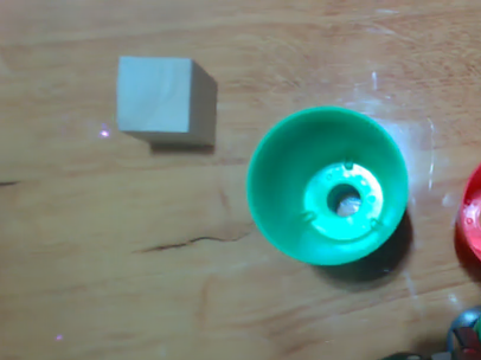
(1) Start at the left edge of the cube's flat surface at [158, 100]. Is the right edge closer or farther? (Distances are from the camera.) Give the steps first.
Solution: Normal (right, down, forward): x=-0.27, y=-0.11, z=-0.96
Result: Closer.
